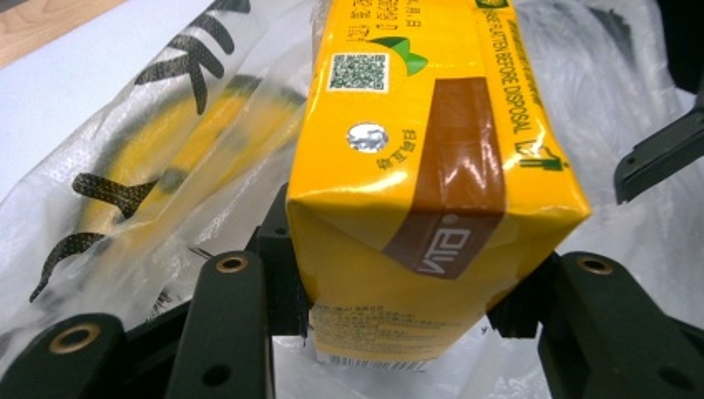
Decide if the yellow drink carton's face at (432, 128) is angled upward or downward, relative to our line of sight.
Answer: Upward.
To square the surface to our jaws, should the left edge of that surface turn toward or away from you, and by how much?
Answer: Turn it 1° away from me.
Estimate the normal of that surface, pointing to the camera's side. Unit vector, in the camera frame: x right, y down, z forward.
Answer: [0.01, -0.51, -0.86]
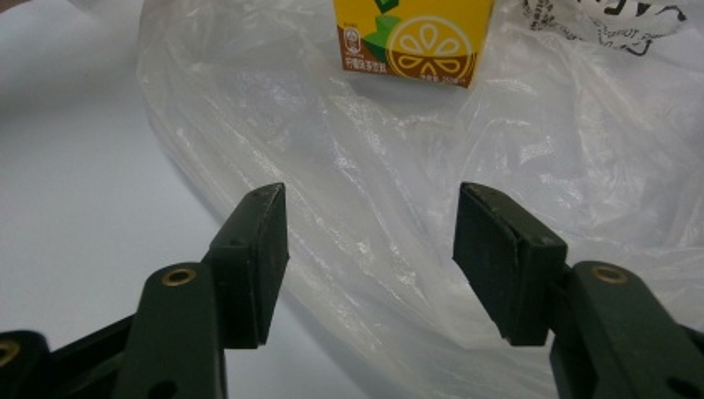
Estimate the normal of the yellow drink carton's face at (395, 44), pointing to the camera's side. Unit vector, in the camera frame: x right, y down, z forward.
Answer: [-0.36, 0.73, -0.59]
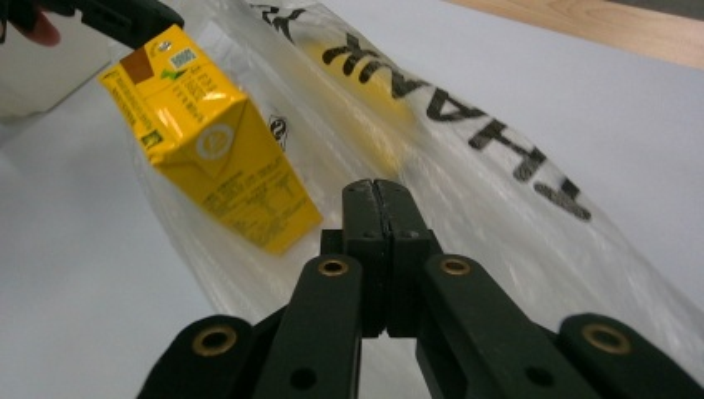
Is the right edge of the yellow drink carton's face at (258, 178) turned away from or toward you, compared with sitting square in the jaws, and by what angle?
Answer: 37° away from me.
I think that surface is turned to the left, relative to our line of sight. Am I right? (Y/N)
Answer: N
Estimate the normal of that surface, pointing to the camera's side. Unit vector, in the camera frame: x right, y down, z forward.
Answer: [0.60, 0.61, -0.51]
